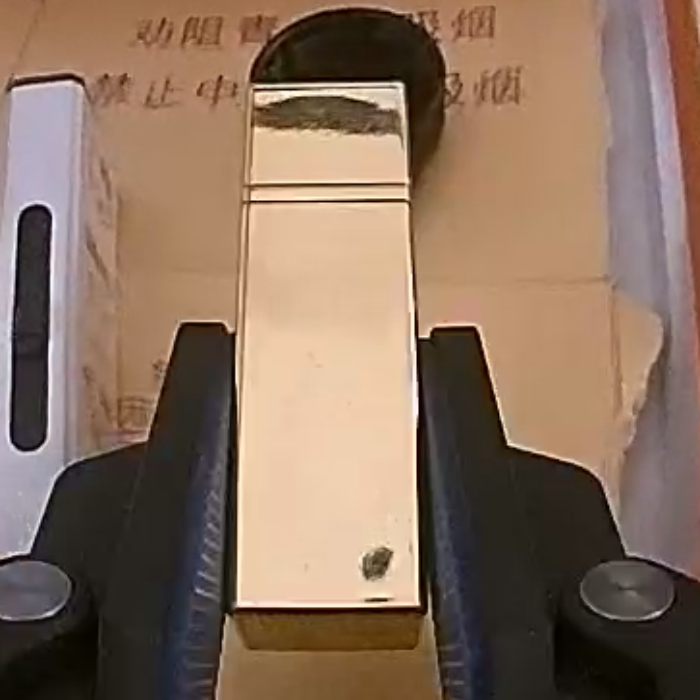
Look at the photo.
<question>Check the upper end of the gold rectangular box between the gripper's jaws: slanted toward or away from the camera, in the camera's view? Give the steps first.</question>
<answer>Ends: upper [329, 83]; lower [328, 647]
Axis, lower to upper (right, down, forward): x=-0.01, y=-0.89, z=0.45
Result: Away from the camera.</answer>
